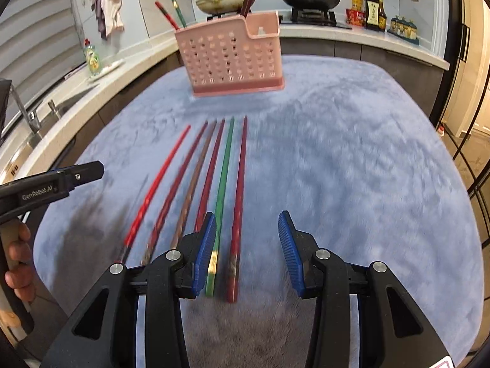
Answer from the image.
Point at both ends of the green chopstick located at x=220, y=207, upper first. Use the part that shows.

x=232, y=117 and x=210, y=296

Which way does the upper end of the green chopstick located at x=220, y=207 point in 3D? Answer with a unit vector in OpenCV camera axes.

[0.03, -0.78, 0.62]

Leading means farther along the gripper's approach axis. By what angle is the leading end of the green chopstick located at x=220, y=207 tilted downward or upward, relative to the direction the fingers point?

32° upward

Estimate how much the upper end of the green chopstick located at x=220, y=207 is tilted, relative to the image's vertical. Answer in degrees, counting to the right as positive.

7

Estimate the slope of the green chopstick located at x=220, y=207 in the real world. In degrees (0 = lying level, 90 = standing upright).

1°

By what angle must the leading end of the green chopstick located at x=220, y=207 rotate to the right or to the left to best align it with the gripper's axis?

turn it 2° to the left

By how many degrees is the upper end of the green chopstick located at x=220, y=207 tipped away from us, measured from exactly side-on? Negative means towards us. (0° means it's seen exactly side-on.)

40

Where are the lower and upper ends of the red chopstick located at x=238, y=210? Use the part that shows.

x=231, y=303 and x=246, y=116

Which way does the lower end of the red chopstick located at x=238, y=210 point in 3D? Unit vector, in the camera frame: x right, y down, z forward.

[-0.05, 0.79, -0.61]

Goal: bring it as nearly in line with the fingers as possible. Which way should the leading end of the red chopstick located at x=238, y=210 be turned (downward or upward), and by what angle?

turn it 33° downward

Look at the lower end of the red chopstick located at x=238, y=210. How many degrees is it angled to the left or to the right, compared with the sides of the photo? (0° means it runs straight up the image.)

4° to the left

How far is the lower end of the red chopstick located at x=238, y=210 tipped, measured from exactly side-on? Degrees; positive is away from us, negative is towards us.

-39

